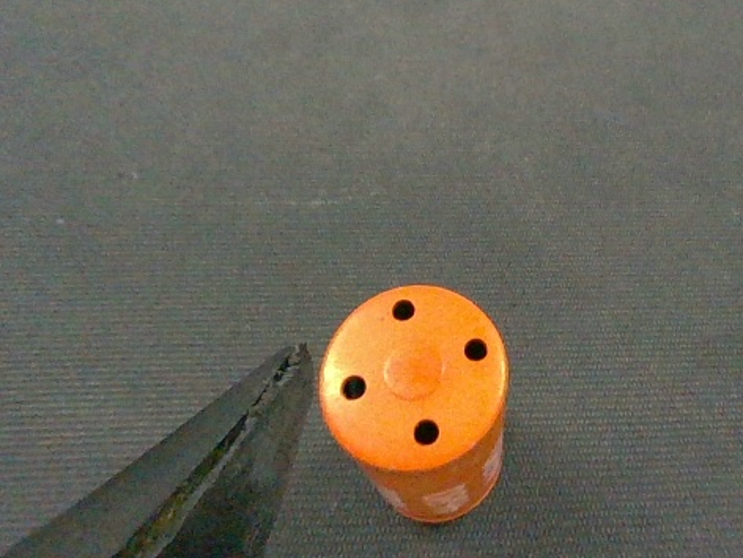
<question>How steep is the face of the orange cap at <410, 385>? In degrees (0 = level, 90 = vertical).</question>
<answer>7 degrees</answer>
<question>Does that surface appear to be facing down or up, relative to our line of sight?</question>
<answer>up</answer>
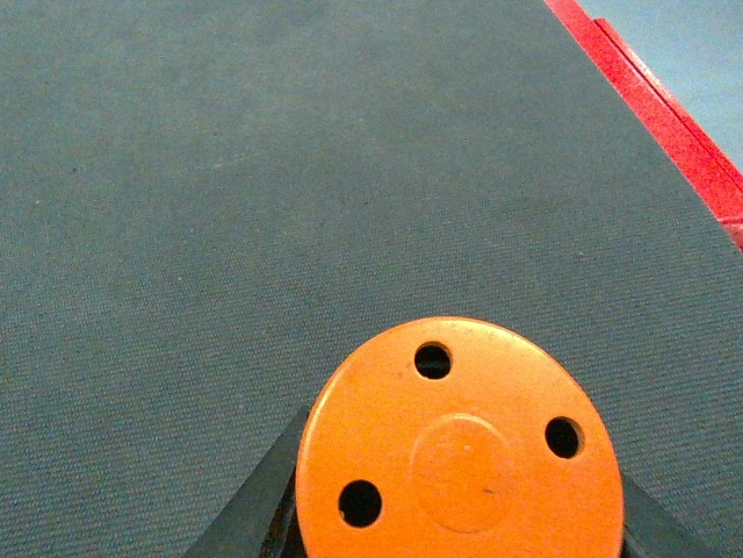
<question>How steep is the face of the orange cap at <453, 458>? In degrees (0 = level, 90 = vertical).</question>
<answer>13 degrees</answer>
